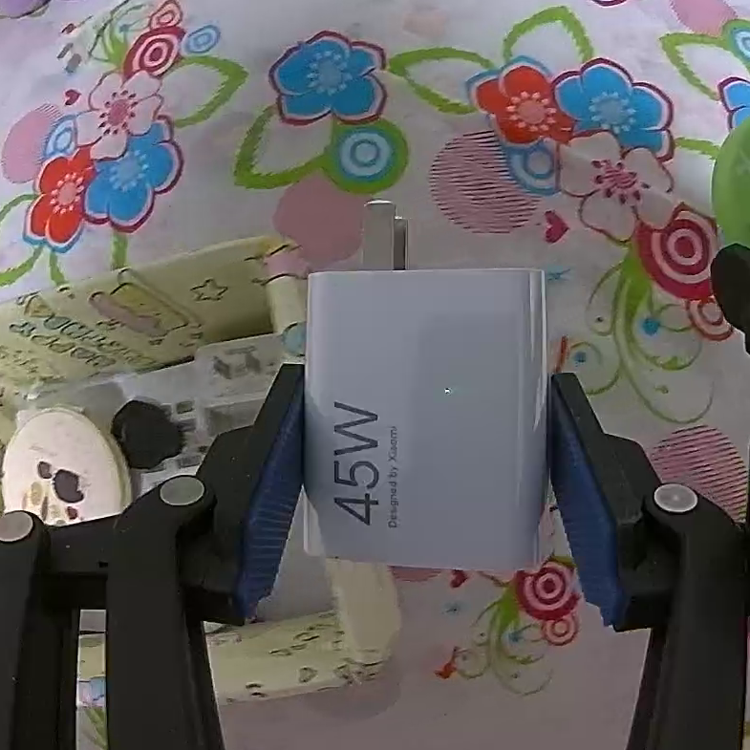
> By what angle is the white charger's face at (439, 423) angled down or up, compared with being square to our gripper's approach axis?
up by 31°
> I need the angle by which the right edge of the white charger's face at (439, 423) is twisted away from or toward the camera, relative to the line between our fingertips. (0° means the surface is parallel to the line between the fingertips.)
toward the camera by 11°
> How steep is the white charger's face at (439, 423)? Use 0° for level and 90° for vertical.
12°
